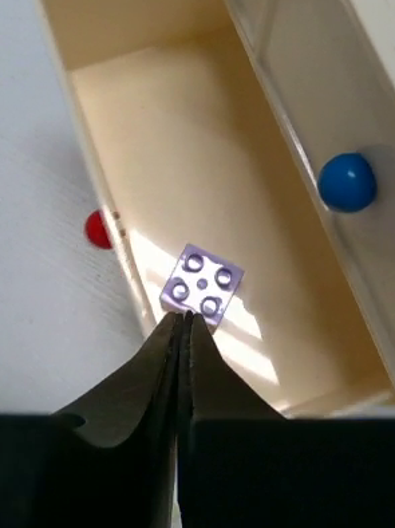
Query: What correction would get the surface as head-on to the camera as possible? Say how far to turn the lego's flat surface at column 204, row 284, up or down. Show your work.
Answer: Normal (right, down, forward): x=0.01, y=-0.20, z=-0.98
Result: Turn it down by 9°
